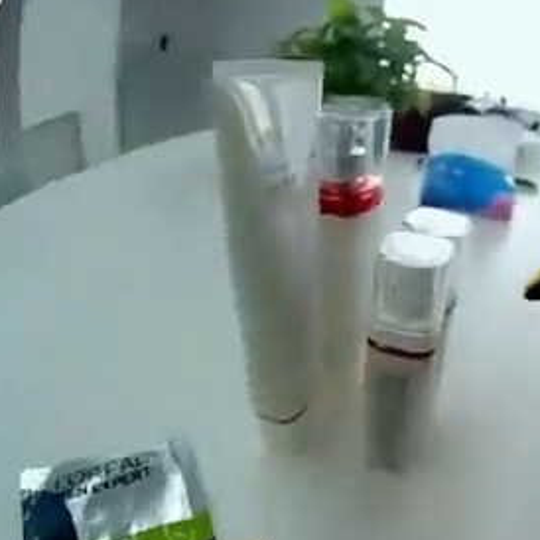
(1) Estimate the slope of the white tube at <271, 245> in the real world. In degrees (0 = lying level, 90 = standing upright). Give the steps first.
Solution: Ends: upper <272, 57>; lower <289, 436>
Axis, lower to upper (right, down, forward): x=-0.07, y=-0.90, z=-0.43
Up: x=-0.06, y=-0.88, z=-0.46
Result: 88 degrees.
